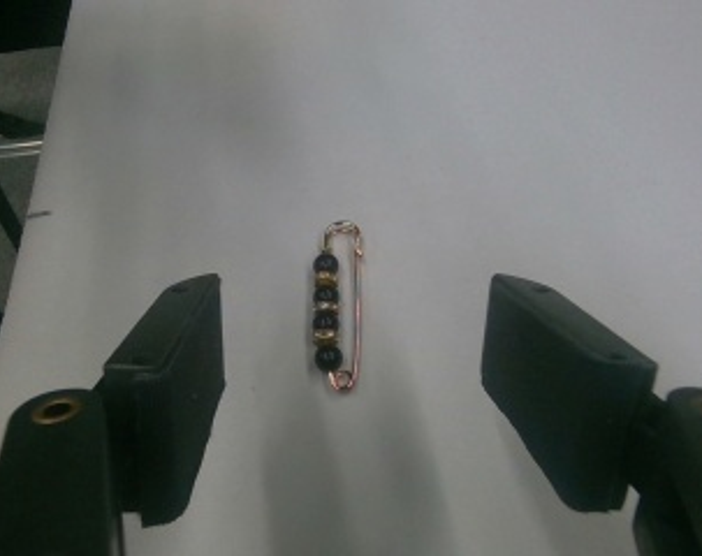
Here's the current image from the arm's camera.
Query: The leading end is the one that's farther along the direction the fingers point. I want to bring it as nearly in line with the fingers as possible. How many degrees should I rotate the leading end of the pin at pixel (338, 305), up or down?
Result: Turn it 40° down.
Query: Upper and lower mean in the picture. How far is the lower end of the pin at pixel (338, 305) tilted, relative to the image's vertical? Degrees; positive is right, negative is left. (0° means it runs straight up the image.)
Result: -2
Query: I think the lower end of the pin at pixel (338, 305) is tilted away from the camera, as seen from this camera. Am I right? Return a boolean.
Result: False
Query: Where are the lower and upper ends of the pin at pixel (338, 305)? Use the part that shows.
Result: (336, 390) and (340, 221)
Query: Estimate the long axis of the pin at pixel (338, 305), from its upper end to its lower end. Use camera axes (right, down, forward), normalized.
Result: [-0.01, 0.84, -0.54]
